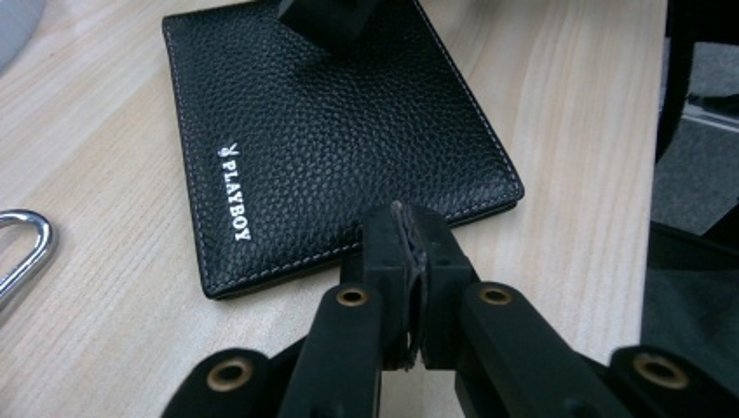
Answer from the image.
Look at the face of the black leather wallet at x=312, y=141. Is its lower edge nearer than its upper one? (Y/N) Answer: Y
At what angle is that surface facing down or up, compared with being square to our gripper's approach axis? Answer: 44 degrees up
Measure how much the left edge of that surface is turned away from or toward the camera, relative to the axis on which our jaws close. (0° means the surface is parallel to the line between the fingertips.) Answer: 0 degrees
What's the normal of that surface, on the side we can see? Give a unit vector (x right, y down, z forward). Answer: x=0.01, y=-0.44, z=-0.90
